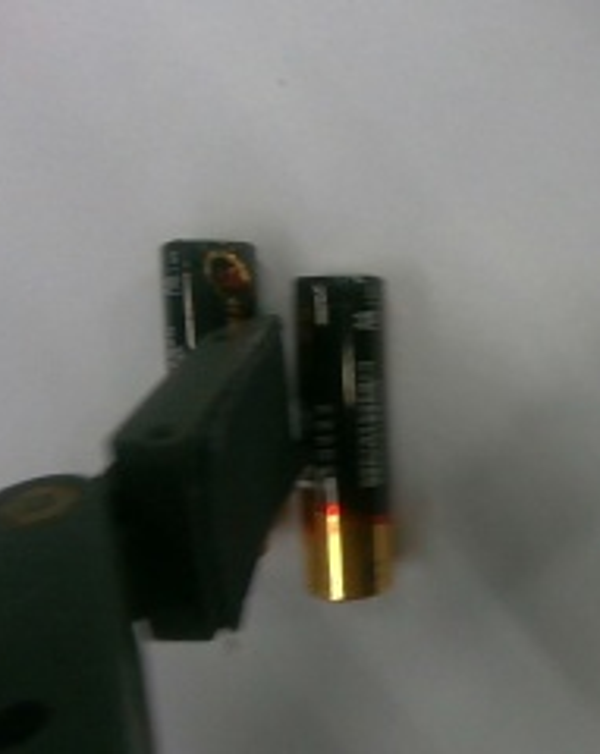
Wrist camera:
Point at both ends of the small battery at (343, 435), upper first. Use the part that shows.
(335, 277) and (352, 598)
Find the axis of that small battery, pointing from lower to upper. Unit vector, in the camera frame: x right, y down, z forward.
[-0.06, -0.99, -0.11]
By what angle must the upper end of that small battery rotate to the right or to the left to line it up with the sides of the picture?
turn it right by 3 deg
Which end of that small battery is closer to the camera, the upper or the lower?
upper
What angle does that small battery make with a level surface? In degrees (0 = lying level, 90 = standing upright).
0 deg
